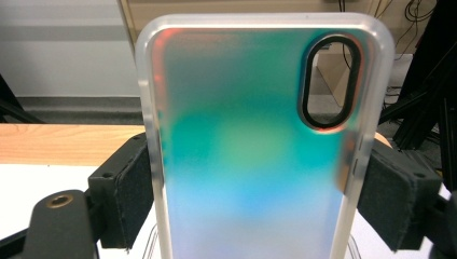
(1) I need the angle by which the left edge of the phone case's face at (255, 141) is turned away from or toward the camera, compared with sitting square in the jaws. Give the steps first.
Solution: Normal (right, down, forward): [-0.01, 0.38, -0.92]
Line between the fingertips: [1.00, 0.01, 0.01]
Result: 1 degree away.
